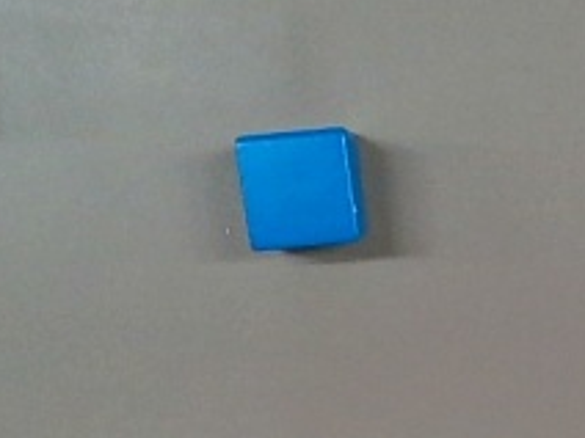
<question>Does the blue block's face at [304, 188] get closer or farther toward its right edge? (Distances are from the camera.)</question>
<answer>closer</answer>
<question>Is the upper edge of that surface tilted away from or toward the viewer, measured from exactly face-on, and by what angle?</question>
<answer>2 deg toward the viewer</answer>
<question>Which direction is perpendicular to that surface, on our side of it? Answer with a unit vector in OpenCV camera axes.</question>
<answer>[-0.22, 0.06, -0.97]</answer>
